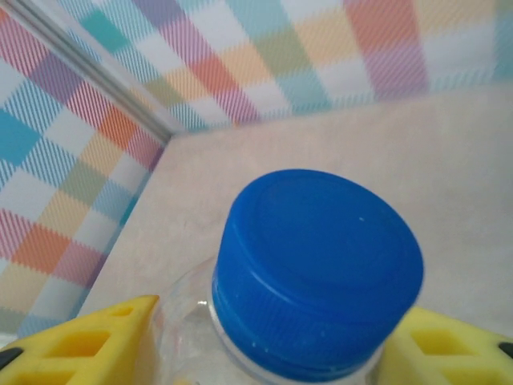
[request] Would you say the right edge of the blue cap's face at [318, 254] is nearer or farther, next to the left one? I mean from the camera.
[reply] Farther.
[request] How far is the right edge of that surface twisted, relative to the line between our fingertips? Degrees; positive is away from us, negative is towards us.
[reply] 7
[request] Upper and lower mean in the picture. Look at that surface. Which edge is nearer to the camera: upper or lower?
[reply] The lower edge.
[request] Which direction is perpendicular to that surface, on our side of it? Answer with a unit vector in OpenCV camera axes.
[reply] (0.12, -0.69, -0.71)
